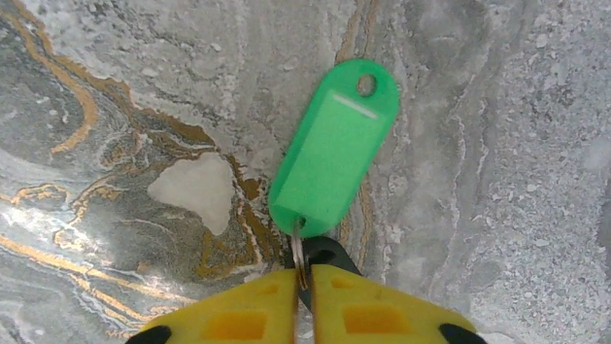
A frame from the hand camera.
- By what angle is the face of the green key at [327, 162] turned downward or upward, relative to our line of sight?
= 16 deg down
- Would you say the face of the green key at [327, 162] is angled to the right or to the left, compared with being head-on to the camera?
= Right
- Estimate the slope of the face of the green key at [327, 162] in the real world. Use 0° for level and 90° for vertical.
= 4 deg
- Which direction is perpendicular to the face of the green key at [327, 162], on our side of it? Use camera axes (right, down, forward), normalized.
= (0.23, 0.29, -0.93)
